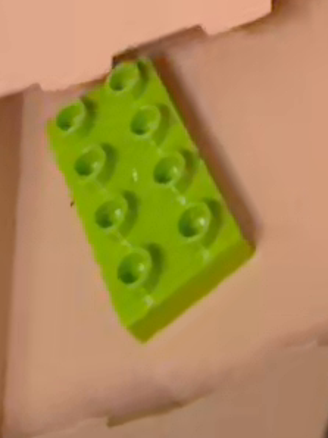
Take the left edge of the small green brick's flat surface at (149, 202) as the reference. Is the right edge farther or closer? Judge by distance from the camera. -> Closer
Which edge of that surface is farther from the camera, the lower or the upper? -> Upper
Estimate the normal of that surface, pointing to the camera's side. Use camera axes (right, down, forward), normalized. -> x=-0.33, y=-0.38, z=-0.86
